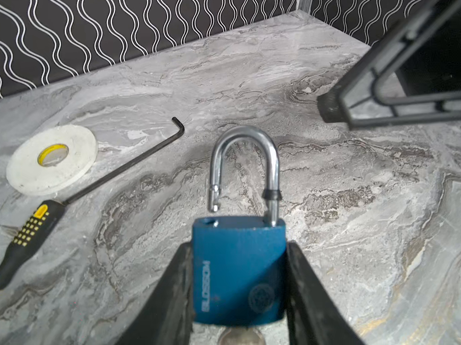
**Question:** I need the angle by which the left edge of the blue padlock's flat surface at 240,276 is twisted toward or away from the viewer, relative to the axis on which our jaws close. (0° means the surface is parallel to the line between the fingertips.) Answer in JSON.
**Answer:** {"direction": "toward", "degrees": 4}

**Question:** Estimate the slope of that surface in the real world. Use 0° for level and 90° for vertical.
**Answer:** 35°

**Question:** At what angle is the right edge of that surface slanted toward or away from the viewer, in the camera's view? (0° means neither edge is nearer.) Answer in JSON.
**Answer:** {"direction": "away", "degrees": 5}

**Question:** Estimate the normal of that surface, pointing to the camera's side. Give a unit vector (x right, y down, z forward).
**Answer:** x=0.03, y=0.04, z=-1.00

